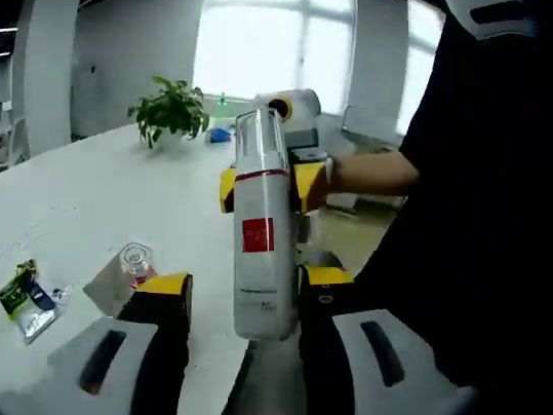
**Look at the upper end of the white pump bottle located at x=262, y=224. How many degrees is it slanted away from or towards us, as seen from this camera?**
6° away from us.

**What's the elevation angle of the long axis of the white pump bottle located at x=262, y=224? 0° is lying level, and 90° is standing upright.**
47°.

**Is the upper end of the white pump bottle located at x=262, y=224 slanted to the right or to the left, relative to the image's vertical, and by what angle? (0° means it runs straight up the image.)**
1° to the left.

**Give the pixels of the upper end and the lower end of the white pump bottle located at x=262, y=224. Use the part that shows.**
x=257, y=107 and x=260, y=340

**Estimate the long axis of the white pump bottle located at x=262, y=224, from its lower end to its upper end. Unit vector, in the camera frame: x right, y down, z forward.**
x=-0.04, y=-0.99, z=0.15

